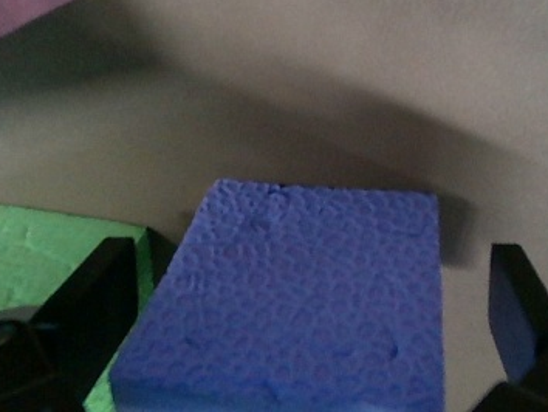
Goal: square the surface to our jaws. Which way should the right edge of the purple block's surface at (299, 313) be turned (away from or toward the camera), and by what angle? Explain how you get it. Normal (right, down, forward): (-0.05, -0.81, -0.59)
Line between the fingertips: (0.99, 0.00, -0.13)
Result: Turn it 2 deg toward the camera.
